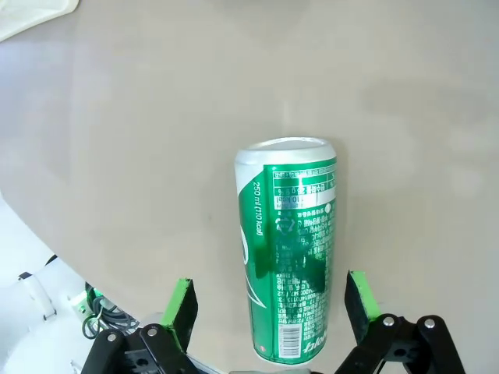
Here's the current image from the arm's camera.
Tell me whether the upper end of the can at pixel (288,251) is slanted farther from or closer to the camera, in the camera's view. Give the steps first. Ends: upper (285,138); lower (287,364)
Axis, lower to upper (right, down, forward): (-0.06, -0.97, -0.22)
Result: Closer.
